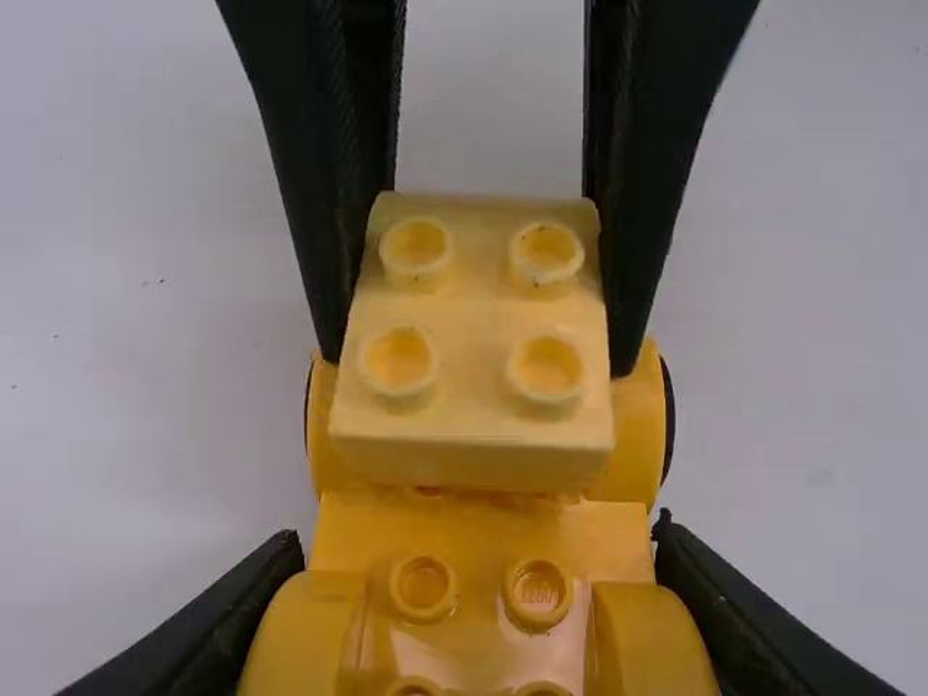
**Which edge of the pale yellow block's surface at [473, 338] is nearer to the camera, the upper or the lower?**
the lower edge

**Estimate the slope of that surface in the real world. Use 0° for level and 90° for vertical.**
3 degrees

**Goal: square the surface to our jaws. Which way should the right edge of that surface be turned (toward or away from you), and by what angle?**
turn it 1 degree toward me

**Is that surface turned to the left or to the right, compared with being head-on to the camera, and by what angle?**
0 degrees

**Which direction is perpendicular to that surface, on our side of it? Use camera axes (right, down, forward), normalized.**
[-0.02, -0.53, -0.85]

